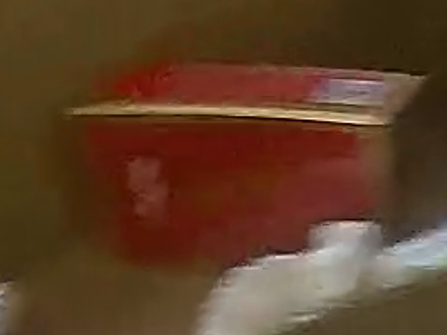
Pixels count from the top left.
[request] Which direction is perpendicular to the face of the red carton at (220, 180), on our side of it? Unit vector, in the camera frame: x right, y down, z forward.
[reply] x=-0.47, y=0.51, z=-0.72
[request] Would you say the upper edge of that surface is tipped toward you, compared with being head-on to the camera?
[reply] Yes.
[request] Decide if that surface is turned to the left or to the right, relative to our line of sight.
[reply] Left.
